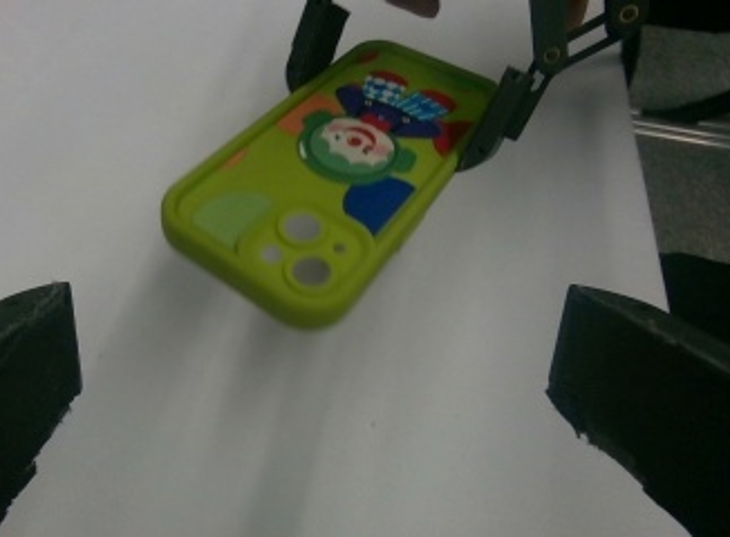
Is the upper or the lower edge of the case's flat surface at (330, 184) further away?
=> upper
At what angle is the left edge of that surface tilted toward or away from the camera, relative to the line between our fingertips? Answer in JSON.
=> {"direction": "toward", "degrees": 1}
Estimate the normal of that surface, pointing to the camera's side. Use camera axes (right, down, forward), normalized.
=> (0.17, -0.58, -0.80)
